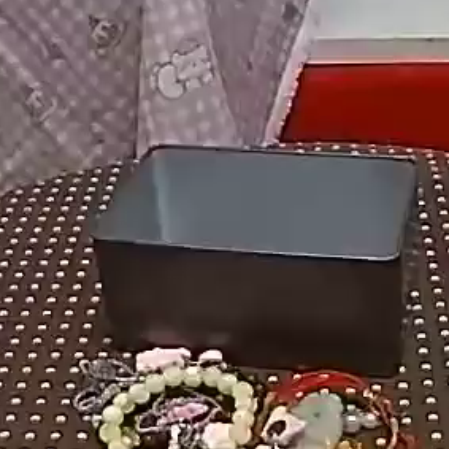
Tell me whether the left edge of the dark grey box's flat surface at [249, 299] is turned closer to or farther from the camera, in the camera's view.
Farther from the camera
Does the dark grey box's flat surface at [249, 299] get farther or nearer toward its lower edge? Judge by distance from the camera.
Farther
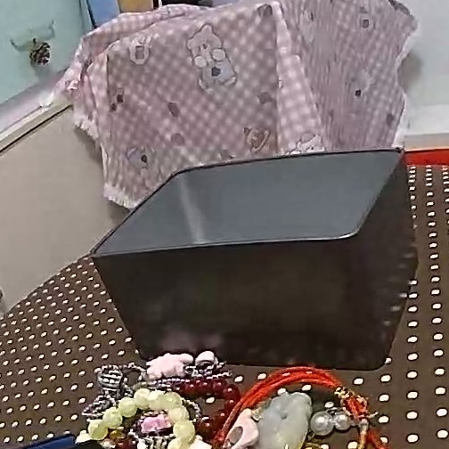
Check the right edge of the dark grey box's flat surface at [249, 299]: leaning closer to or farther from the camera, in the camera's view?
Closer to the camera
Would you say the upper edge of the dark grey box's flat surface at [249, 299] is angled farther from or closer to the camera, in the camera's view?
Closer to the camera
